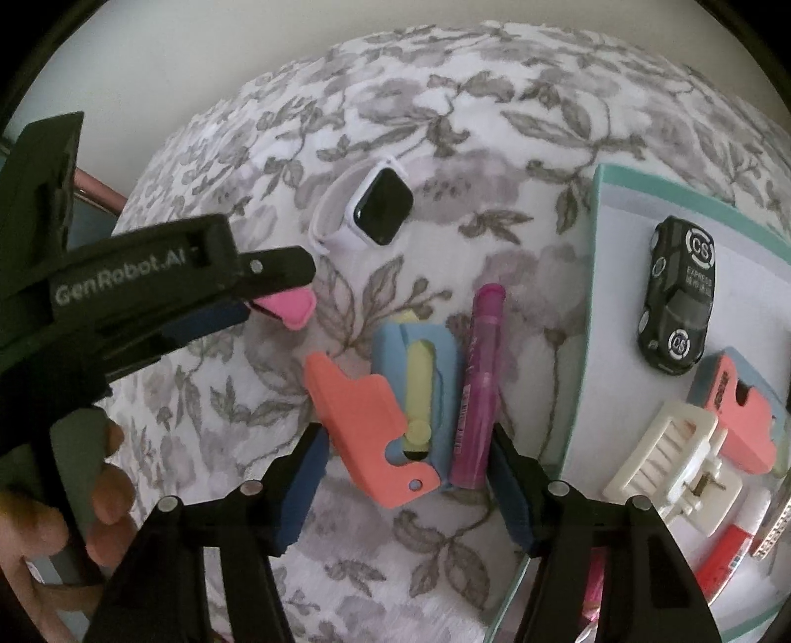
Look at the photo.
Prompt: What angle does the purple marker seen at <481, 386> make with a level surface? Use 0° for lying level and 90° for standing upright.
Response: 7 degrees.

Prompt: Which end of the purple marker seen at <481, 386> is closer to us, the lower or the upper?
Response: Lower.

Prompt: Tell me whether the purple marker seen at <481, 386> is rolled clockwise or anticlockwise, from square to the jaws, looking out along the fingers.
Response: Clockwise.

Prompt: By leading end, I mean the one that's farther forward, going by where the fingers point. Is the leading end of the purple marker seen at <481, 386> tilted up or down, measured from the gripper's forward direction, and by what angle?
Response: 60 degrees up.

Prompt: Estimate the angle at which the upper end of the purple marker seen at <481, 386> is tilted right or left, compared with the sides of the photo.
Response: 7 degrees right.

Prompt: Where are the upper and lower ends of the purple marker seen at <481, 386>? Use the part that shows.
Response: <490, 283> and <465, 488>

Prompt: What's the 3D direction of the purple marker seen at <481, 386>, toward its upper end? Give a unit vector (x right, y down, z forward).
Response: x=0.18, y=-0.93, z=0.34

